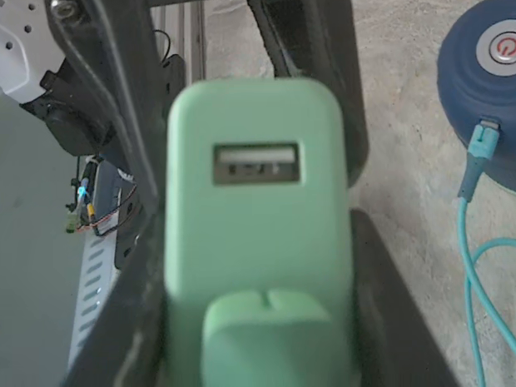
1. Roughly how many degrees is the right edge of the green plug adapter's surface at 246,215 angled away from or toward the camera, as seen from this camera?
away by 3°
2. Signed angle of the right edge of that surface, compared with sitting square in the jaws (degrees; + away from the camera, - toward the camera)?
3
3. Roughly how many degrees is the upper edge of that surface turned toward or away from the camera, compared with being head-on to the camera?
toward by 5°
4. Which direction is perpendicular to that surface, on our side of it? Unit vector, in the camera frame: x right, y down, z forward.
(0.06, 0.06, -1.00)
